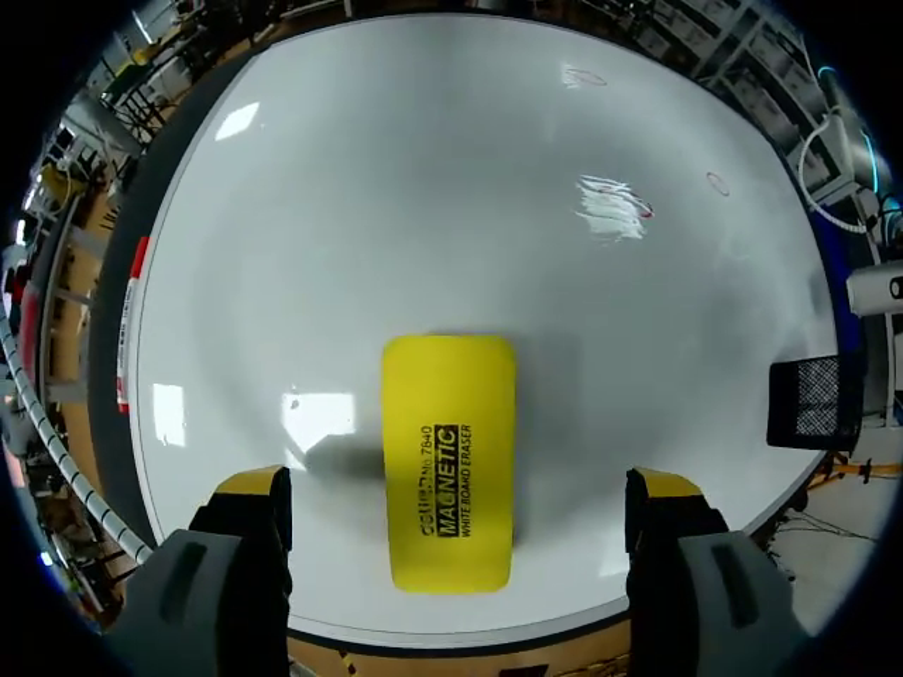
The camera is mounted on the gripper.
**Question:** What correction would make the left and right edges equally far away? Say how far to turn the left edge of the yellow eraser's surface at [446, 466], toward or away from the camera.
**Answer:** 0°.

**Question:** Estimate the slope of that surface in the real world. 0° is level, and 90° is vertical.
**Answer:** 1°.

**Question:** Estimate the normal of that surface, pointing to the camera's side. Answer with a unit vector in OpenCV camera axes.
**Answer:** [0.02, -0.16, -0.99]

